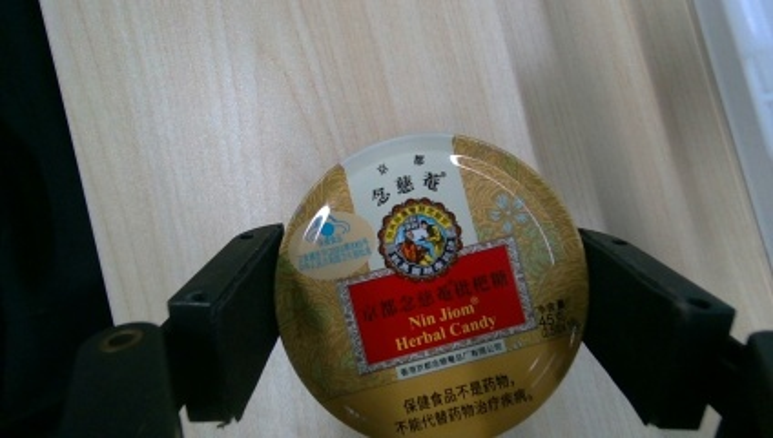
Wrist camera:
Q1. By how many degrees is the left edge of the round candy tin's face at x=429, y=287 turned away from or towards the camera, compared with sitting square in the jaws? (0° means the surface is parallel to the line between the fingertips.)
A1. 0°

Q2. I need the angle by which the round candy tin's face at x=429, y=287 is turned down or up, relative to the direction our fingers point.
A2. Up by 20°

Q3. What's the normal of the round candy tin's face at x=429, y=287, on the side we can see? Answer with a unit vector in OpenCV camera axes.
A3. [0.02, -0.04, -1.00]

